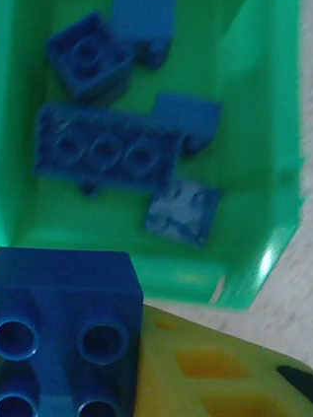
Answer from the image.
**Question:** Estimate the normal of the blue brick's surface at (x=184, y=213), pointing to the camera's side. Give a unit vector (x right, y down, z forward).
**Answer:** [0.06, 0.00, -1.00]

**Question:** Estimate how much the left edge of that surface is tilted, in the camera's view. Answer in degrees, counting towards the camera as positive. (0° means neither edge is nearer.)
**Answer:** 7

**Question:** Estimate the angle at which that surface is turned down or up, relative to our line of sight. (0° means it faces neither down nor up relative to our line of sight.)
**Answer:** down by 1 deg

